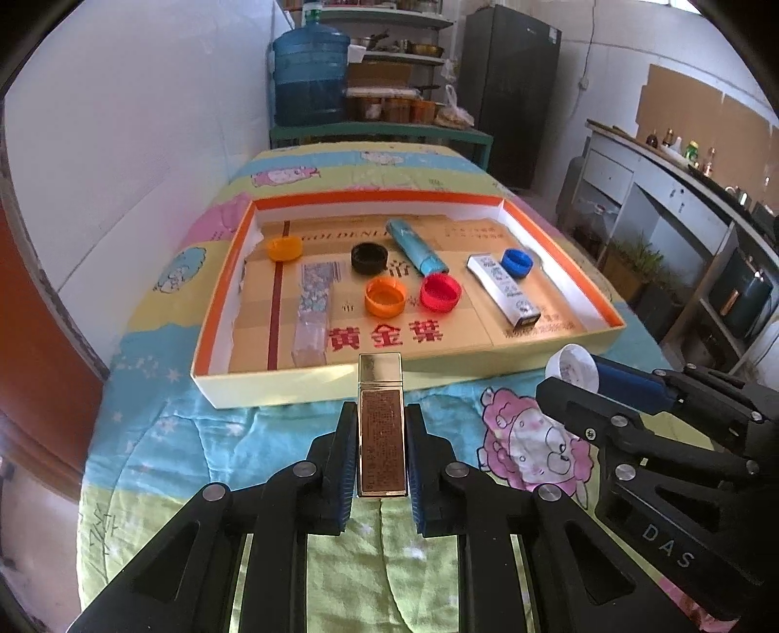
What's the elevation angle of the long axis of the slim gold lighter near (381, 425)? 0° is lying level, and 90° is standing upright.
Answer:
11°.
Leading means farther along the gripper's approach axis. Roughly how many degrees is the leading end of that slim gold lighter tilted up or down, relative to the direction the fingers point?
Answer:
Up by 44°.
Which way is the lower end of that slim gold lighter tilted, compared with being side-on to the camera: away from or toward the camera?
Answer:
Toward the camera.
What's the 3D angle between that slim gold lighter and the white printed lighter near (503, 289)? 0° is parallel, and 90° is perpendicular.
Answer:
16°.
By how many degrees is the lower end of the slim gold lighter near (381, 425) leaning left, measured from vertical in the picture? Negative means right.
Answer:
-4
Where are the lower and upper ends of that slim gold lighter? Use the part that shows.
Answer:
(386, 496) and (376, 353)
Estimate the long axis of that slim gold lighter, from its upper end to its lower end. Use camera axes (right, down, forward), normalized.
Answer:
x=0.08, y=0.82, z=-0.56
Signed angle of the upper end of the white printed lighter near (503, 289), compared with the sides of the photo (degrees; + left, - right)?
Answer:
38
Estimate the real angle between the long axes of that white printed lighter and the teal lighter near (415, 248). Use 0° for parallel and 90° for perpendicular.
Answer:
7°.
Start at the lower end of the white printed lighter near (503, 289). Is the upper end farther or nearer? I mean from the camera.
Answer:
Farther.
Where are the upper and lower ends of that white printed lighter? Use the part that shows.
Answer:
(473, 253) and (531, 327)
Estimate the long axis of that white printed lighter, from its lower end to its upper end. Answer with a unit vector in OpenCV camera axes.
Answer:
x=-0.32, y=-0.72, z=0.62
